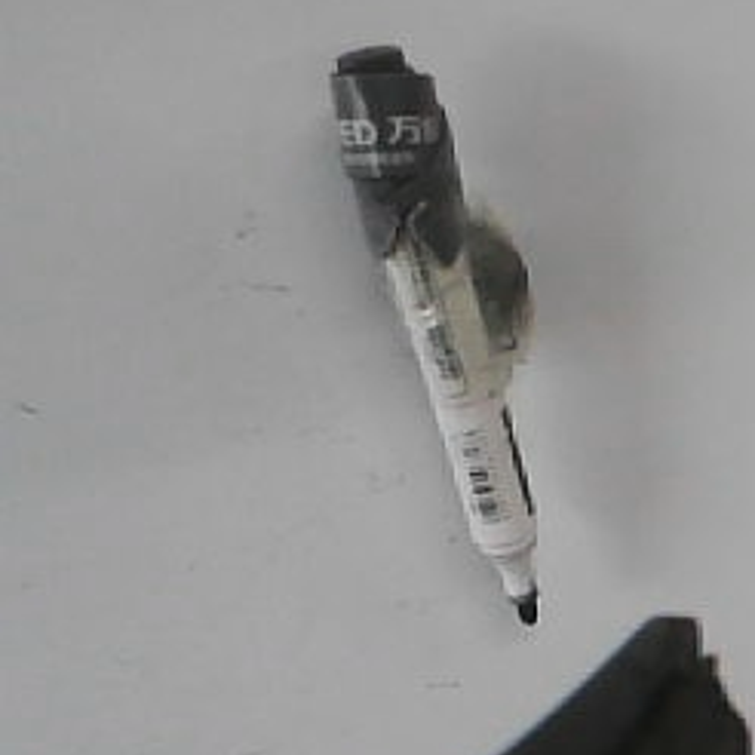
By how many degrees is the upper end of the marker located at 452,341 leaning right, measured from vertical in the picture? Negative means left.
-16
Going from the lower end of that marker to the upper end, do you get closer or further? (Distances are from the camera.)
closer
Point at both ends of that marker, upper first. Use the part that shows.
366,48 and 532,621
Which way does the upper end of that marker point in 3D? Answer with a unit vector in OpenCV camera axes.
(-0.26, -0.88, -0.40)
